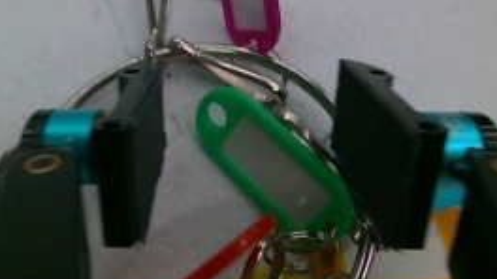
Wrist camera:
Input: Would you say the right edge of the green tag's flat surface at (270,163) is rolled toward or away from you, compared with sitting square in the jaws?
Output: toward me
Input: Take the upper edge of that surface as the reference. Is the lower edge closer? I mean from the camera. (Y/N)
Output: N
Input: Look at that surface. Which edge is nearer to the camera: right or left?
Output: the right edge
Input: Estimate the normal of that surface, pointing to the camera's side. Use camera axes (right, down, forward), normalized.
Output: [-0.51, 0.33, -0.80]
